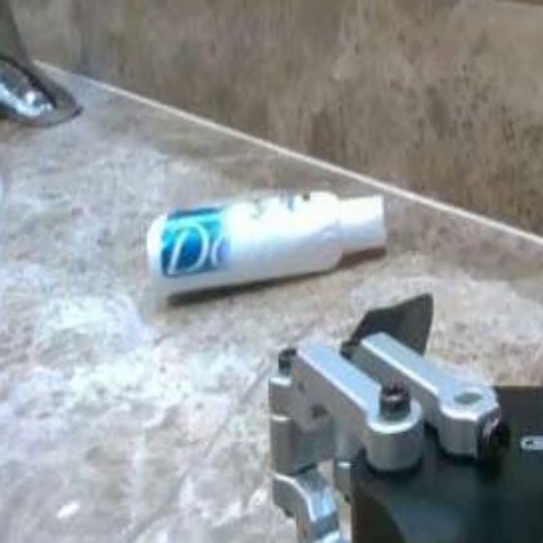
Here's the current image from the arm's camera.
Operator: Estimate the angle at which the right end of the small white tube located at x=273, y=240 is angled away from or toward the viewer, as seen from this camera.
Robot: Toward the viewer by 6°
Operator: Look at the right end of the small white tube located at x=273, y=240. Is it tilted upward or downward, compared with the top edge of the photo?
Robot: Upward
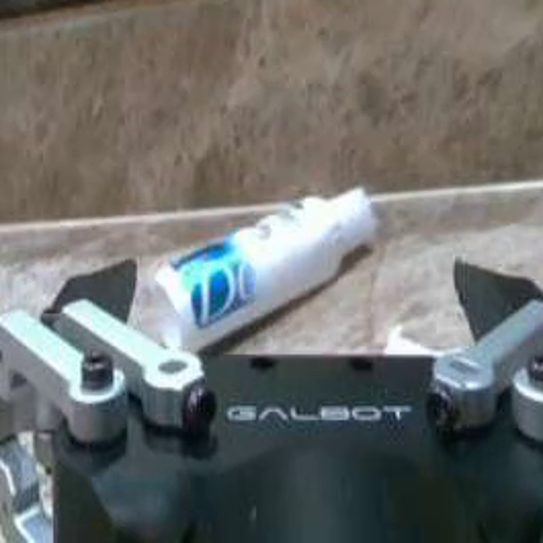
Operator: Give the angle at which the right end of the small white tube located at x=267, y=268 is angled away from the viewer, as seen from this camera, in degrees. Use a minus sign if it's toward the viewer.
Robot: 31
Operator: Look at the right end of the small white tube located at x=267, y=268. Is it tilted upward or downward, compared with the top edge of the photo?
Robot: Upward
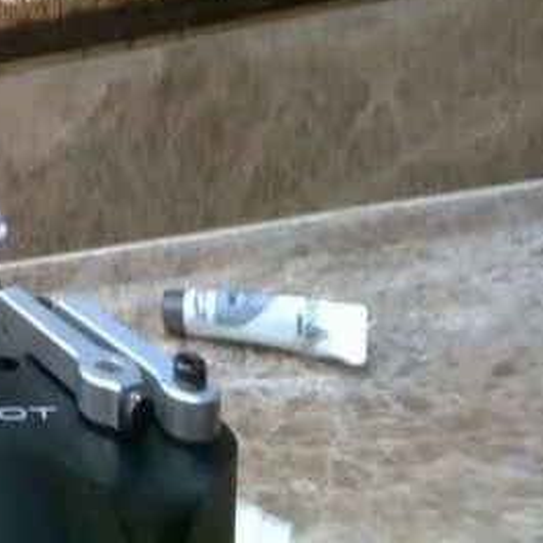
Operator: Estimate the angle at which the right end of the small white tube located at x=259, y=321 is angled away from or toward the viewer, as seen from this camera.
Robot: Toward the viewer by 5°
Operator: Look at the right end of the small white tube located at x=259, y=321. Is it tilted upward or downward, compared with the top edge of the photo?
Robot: Downward
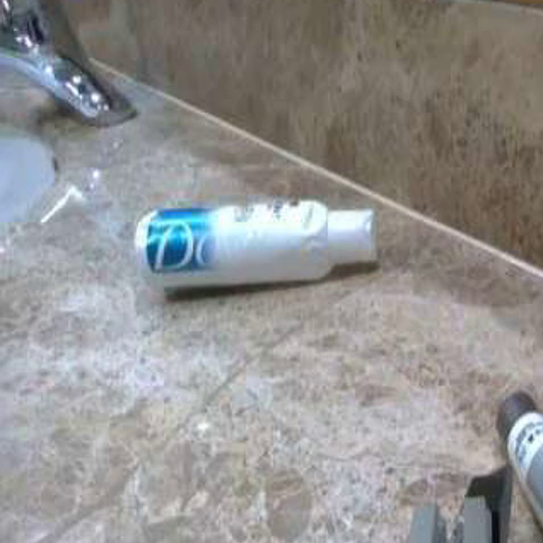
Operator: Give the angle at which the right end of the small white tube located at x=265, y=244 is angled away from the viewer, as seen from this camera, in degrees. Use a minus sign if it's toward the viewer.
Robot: -15
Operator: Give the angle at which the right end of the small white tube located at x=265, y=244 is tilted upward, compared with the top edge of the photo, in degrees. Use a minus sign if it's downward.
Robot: 4
